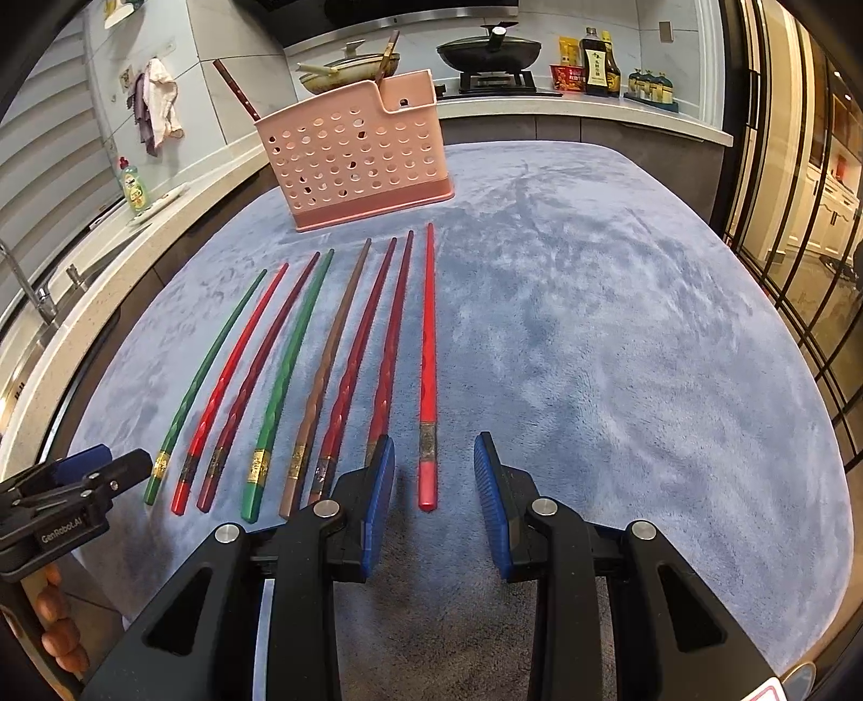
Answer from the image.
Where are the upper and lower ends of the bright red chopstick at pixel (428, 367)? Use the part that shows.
(430, 222) and (427, 511)
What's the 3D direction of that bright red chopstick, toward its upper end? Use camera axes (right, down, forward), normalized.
(0.00, -0.74, 0.68)
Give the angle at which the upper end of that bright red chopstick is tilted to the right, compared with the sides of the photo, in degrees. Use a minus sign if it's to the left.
1
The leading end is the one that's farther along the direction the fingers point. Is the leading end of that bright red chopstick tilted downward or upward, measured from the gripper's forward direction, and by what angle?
35° up
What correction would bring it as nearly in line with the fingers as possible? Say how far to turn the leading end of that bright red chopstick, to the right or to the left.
0°
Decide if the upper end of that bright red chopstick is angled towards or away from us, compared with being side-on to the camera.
away
